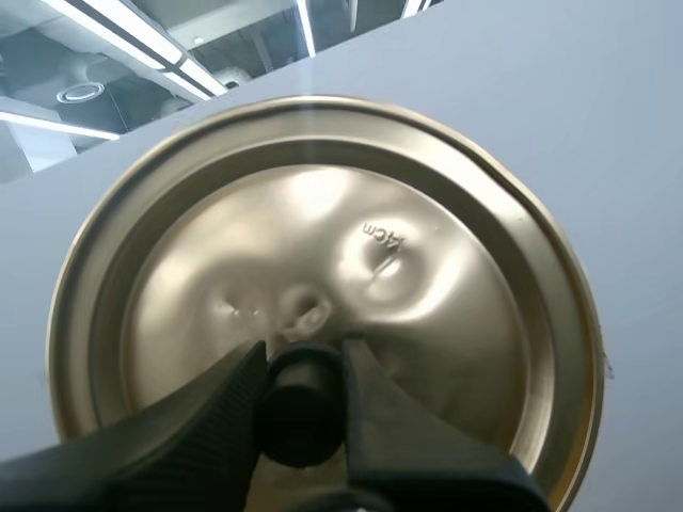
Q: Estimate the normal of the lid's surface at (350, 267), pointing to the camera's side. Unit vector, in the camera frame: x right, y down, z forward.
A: x=-0.09, y=0.02, z=-1.00
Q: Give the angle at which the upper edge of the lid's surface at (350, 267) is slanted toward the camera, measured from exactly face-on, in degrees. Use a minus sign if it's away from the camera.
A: 3
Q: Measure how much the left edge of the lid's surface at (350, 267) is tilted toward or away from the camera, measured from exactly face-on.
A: 4 deg away
